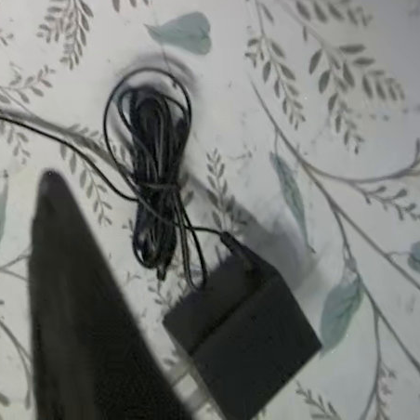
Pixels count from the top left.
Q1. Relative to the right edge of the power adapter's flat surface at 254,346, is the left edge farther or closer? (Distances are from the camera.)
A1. Closer.

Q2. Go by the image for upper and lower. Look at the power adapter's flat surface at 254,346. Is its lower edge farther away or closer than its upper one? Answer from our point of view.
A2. Farther away.

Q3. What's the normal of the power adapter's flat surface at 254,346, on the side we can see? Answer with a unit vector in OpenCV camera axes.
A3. [0.46, 0.29, -0.84]

